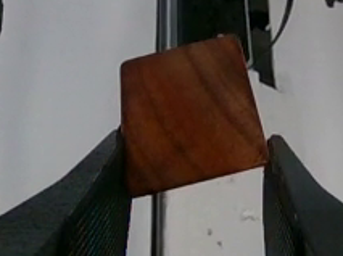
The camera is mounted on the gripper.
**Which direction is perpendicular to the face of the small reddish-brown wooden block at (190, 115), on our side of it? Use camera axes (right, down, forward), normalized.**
(-0.21, -0.63, -0.75)

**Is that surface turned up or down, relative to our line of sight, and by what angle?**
41 degrees up

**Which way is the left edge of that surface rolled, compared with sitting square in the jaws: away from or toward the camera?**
Away

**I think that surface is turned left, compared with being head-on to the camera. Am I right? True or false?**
True

